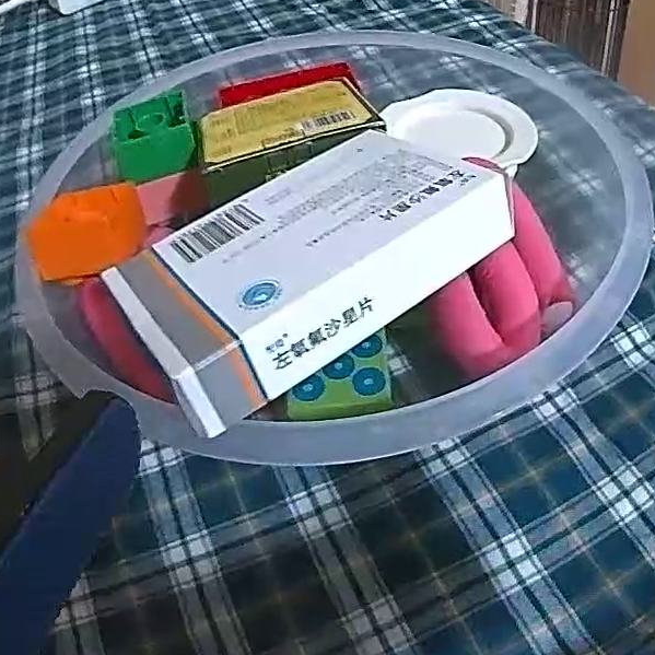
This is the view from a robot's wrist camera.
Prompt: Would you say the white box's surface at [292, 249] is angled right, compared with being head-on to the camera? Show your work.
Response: Normal (right, down, forward): x=-0.28, y=-0.74, z=-0.62
Result: No.

